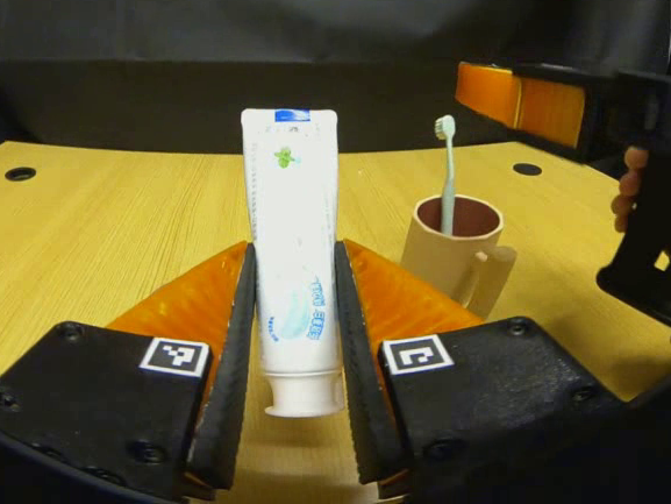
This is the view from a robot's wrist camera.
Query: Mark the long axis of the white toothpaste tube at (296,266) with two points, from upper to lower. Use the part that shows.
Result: (285,108) and (308,417)
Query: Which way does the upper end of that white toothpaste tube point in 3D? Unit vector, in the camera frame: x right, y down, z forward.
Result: x=-0.08, y=-0.99, z=-0.10
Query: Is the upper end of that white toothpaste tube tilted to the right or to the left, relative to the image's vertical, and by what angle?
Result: Left by 4°
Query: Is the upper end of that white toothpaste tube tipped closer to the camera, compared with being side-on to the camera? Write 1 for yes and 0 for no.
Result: 1
